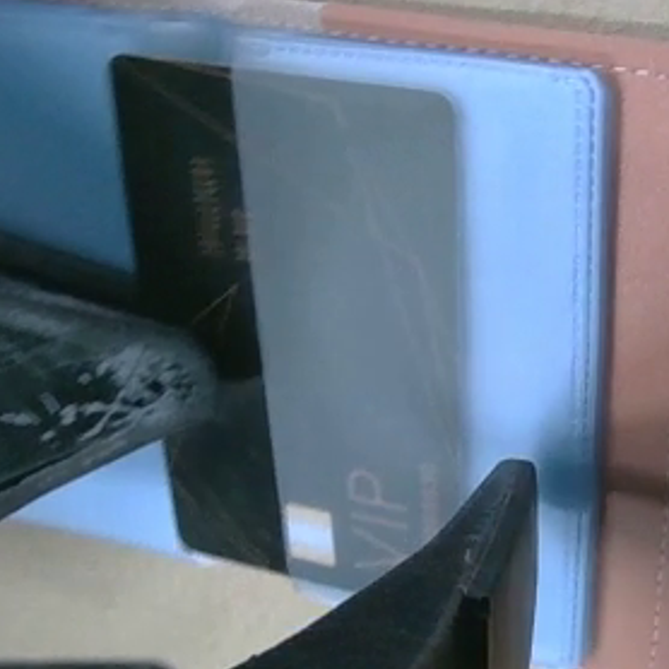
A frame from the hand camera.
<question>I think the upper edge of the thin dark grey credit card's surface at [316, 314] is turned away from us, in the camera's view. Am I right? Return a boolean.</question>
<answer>False</answer>
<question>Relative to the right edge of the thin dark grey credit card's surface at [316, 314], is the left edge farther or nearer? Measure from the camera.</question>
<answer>Farther</answer>
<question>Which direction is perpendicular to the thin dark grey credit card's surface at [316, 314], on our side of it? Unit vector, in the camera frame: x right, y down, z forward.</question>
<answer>(-0.53, 0.37, -0.77)</answer>
